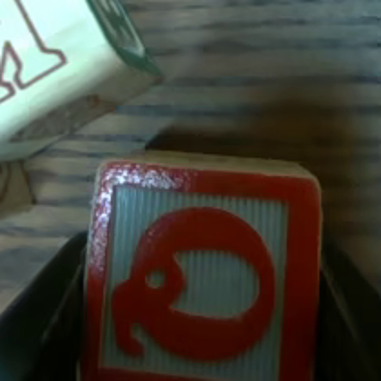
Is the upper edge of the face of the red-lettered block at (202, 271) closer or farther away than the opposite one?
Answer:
closer
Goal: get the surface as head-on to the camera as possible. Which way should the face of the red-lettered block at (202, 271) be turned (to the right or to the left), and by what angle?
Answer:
turn it 3° right
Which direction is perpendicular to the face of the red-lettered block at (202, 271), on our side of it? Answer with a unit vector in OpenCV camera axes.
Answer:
(-0.07, 0.09, -0.99)
